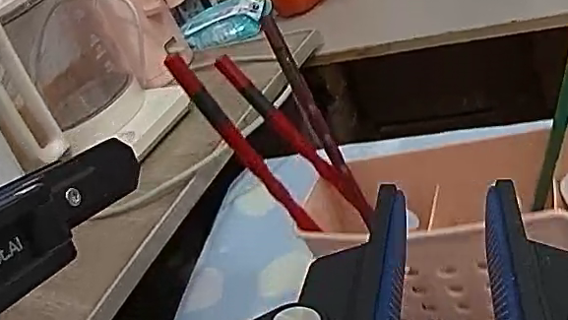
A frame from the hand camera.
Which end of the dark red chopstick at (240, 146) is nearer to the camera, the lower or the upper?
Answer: the upper end
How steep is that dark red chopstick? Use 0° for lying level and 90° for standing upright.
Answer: 78°
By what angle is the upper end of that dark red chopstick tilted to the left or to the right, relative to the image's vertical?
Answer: to the left by 39°
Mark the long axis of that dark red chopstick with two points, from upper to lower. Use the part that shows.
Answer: (168, 54) and (316, 235)
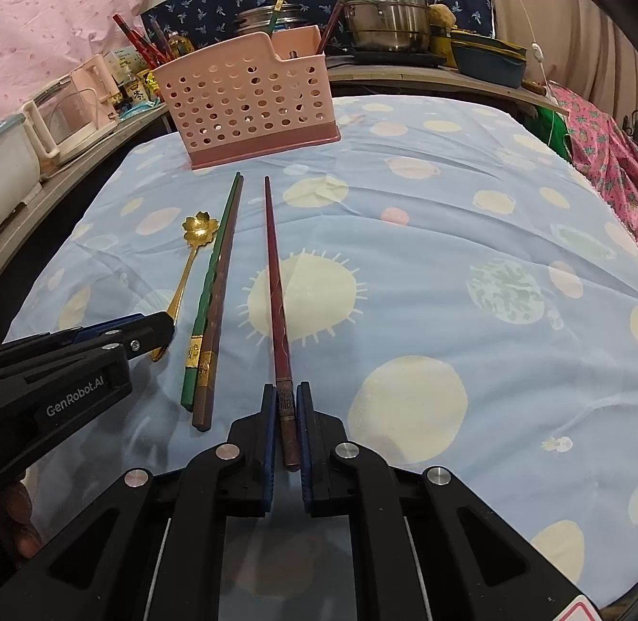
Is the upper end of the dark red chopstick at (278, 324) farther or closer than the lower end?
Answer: farther
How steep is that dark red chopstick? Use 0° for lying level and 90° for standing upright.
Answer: 1°
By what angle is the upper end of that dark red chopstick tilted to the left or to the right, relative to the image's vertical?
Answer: to the left by 5°
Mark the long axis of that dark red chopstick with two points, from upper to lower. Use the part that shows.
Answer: (266, 176) and (292, 471)
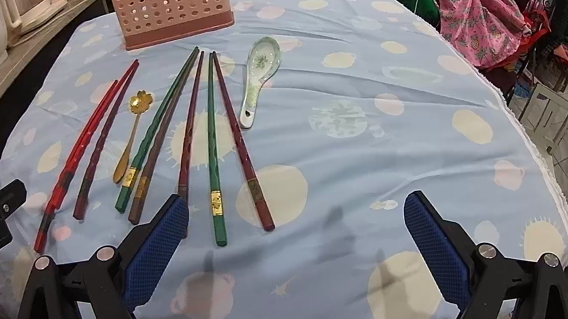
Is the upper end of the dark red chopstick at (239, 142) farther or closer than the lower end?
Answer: farther
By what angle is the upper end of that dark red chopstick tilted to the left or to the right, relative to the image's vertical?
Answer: to the left by 18°
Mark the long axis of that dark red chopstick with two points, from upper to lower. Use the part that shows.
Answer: (213, 51) and (270, 231)
